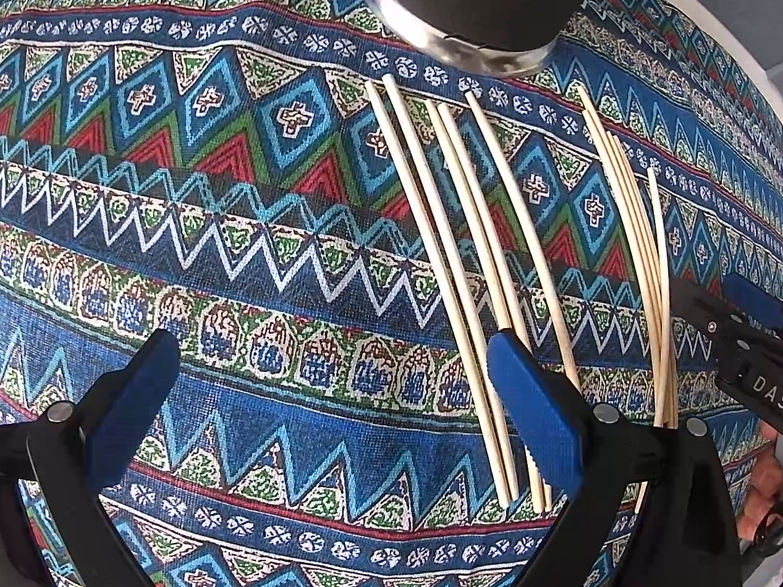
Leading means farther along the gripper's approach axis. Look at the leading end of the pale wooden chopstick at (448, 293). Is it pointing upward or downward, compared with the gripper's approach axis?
up
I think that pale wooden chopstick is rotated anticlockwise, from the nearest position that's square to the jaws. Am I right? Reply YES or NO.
YES
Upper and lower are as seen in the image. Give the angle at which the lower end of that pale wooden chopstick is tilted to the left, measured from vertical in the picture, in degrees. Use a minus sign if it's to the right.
-18
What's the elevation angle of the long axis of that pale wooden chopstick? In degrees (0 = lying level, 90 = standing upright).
0 degrees
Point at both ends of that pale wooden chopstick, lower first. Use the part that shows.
(506, 508) and (366, 81)
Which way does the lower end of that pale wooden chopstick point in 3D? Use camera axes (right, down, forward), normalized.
(0.32, 0.95, 0.04)
